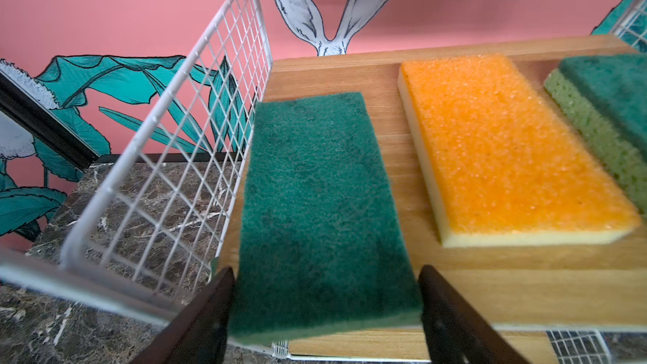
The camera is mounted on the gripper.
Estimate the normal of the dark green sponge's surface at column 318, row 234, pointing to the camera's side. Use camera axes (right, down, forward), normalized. (-0.10, -0.52, -0.85)
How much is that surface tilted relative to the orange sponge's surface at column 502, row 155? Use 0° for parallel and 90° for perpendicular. 2°.
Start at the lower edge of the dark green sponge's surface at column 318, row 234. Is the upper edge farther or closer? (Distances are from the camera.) Farther.
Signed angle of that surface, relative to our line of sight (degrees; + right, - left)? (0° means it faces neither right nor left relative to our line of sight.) -7
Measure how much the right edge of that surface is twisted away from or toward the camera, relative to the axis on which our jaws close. 6° toward.
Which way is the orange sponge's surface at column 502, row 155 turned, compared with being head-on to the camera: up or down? Up.
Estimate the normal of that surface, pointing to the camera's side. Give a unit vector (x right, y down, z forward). (-0.13, -0.52, -0.85)
